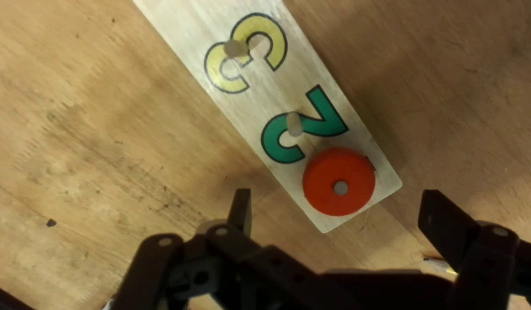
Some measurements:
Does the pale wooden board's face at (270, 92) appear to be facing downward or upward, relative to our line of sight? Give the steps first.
Normal (right, down, forward): (-0.05, 0.35, -0.94)
Result: down
